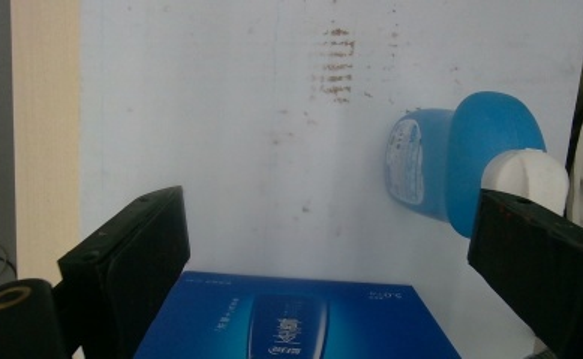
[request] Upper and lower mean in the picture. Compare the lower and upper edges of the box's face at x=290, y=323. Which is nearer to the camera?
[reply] lower
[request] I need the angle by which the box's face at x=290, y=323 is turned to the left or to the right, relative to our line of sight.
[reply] right by 6°
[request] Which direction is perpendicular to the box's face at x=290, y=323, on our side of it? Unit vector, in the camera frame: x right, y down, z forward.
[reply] x=0.06, y=-0.99, z=-0.11
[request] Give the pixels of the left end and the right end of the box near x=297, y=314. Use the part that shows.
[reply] x=144, y=308 and x=453, y=319
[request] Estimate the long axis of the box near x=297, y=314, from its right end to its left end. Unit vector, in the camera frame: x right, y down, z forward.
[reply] x=-1.00, y=-0.06, z=-0.04
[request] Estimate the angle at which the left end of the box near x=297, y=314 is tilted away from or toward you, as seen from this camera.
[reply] toward by 5°
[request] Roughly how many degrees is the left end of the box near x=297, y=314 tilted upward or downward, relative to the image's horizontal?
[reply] up by 2°
